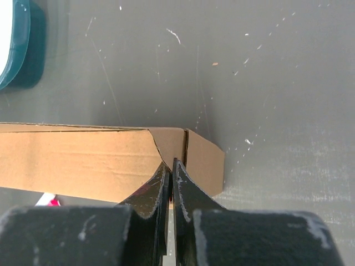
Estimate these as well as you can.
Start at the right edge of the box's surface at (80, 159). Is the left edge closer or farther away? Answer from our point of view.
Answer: Farther away.
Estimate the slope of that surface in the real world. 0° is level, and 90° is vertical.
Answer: 4°.
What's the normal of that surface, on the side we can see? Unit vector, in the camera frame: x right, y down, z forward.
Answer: x=-0.33, y=-0.14, z=-0.93
